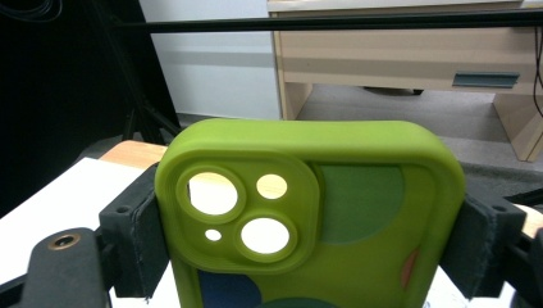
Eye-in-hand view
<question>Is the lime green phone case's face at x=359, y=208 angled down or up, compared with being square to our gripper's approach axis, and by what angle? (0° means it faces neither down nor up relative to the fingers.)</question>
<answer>6° down.</answer>
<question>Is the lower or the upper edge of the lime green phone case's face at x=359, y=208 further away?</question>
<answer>Lower.</answer>
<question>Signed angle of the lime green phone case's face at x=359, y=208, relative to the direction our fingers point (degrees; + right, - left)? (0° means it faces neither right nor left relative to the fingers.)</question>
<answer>-2</answer>
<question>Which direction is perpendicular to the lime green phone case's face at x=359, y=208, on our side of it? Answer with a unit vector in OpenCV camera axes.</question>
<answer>(-0.03, 0.40, -0.92)</answer>
